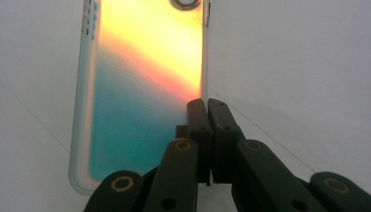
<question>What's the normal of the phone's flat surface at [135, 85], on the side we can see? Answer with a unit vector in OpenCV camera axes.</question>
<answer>[-0.12, -0.11, -0.99]</answer>
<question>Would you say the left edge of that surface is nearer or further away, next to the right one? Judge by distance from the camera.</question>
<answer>Further away.</answer>
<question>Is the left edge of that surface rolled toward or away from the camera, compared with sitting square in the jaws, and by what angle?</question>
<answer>7° away.</answer>
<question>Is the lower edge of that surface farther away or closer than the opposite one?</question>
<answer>Closer.</answer>
